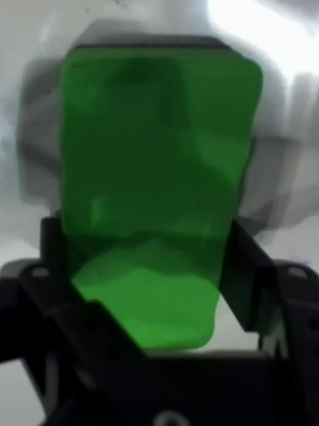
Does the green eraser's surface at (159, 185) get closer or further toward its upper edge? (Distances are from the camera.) Closer.
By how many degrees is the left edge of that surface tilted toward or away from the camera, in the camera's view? 11 degrees toward.
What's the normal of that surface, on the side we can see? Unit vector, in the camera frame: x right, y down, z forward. x=0.17, y=0.43, z=-0.89
